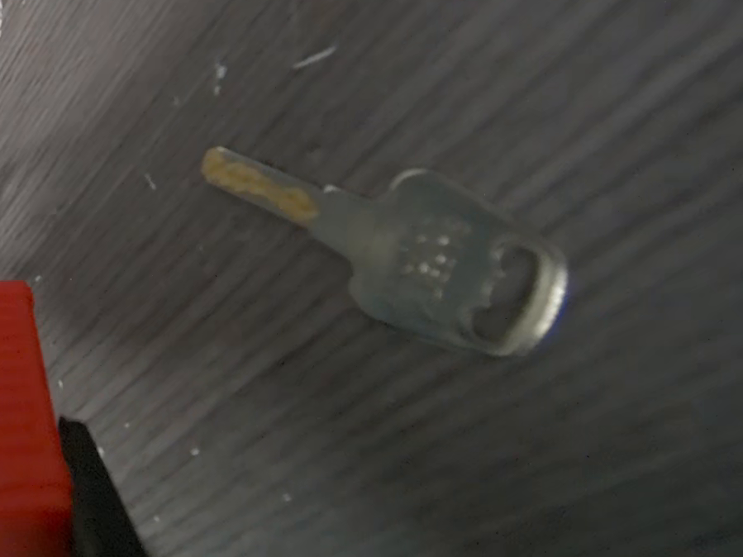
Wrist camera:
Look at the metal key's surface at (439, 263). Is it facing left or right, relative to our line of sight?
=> left
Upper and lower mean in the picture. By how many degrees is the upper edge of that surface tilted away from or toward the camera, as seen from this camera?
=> toward by 7 degrees
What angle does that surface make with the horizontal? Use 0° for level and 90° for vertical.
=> 0 degrees
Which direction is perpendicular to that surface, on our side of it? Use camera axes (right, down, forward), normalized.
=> (-0.27, 0.14, -0.95)
